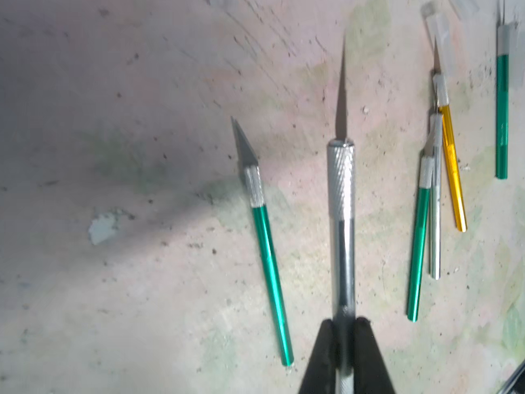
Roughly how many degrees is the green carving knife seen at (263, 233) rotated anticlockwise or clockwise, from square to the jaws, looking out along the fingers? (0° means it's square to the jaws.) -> 9 degrees anticlockwise
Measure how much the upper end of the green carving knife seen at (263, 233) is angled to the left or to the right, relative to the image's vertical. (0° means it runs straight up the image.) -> 12 degrees left
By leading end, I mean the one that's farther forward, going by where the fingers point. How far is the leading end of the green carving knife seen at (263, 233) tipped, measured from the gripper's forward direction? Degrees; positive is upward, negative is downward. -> 73
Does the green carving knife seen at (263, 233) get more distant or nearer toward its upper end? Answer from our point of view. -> nearer
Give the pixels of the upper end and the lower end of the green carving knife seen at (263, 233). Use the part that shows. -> (239, 116) and (290, 365)
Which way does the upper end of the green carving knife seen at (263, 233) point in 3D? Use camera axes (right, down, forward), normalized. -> [-0.21, -0.95, -0.22]
